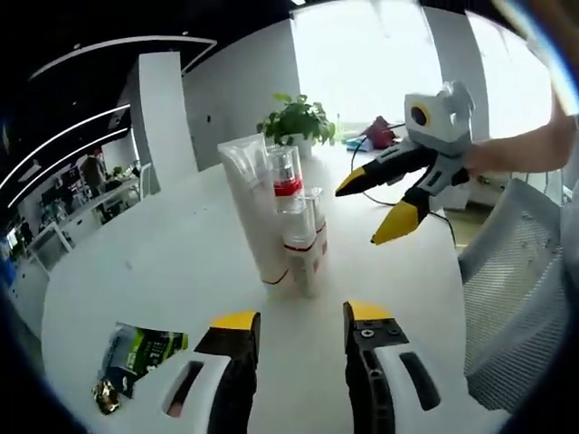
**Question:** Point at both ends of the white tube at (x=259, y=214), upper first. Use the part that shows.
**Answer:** (x=241, y=138) and (x=280, y=289)

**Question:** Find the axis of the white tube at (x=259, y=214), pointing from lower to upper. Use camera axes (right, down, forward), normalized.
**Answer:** (-0.17, -0.89, -0.43)

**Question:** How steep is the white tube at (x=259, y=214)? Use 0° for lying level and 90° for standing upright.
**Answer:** 87 deg

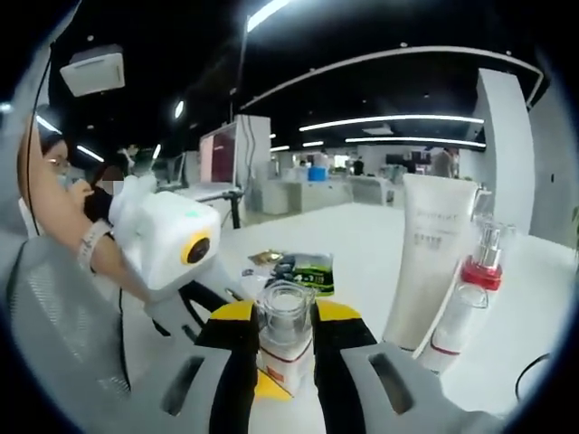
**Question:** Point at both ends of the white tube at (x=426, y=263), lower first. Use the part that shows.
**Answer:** (x=400, y=349) and (x=432, y=173)

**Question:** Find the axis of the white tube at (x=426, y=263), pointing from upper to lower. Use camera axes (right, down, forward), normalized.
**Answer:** (0.02, 0.99, 0.12)

